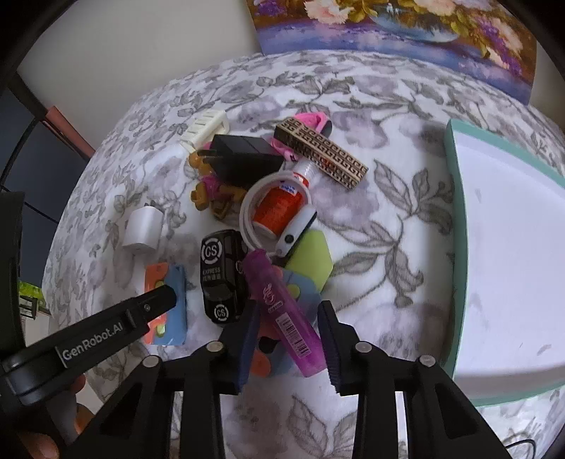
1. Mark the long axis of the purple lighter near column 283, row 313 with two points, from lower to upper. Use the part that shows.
column 320, row 371 and column 248, row 253
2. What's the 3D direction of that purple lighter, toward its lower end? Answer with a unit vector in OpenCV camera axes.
(0.51, 0.74, -0.44)
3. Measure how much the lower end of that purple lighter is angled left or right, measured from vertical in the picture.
32° right
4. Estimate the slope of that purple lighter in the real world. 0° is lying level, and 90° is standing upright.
3°
